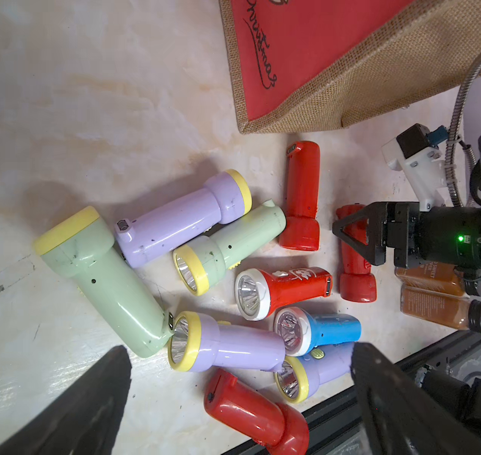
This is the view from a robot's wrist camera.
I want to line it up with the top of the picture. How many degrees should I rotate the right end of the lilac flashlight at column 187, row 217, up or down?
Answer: turn it down by 28 deg
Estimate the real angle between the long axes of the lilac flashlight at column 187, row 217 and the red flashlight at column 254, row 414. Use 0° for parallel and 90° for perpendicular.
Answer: 61 deg
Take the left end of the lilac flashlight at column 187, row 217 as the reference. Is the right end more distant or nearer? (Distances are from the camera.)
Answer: more distant
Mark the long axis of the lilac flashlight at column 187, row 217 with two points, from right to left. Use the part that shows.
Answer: column 247, row 185 and column 122, row 252
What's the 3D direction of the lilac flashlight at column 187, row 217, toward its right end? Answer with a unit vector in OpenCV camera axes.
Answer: [0.80, -0.46, 0.38]
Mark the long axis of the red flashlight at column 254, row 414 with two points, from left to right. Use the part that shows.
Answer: column 205, row 390 and column 309, row 440
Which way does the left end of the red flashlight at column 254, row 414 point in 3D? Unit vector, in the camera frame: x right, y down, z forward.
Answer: [-0.75, -0.56, -0.35]
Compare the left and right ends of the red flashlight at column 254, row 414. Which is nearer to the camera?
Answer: left
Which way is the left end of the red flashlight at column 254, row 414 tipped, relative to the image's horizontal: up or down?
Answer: up
